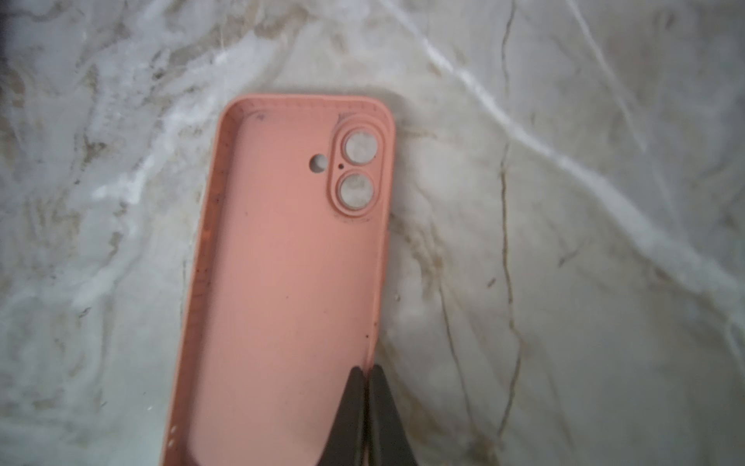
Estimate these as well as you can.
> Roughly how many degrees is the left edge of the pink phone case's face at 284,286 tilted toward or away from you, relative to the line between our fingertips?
away from me by 8°
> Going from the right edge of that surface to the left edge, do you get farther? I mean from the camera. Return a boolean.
true
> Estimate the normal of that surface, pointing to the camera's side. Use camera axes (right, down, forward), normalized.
(-0.11, -0.12, -0.99)
